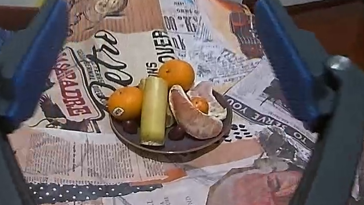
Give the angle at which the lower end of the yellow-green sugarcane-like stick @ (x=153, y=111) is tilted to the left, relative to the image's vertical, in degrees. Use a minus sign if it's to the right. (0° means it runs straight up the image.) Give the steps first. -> Ends: lower (x=151, y=146); upper (x=156, y=75)
Result: 4
